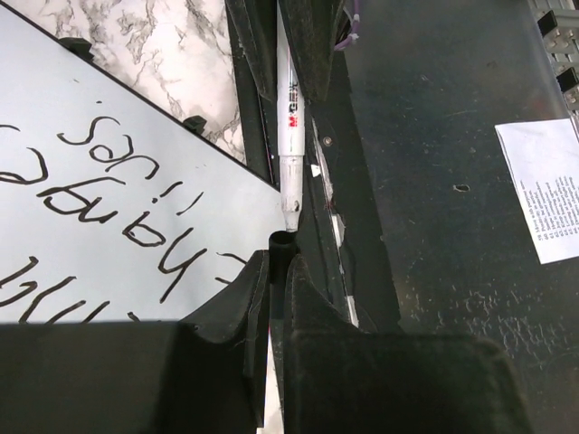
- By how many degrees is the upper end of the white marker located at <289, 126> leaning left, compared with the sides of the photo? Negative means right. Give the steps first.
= Ends: upper <283, 4>; lower <295, 231>
Result: 3
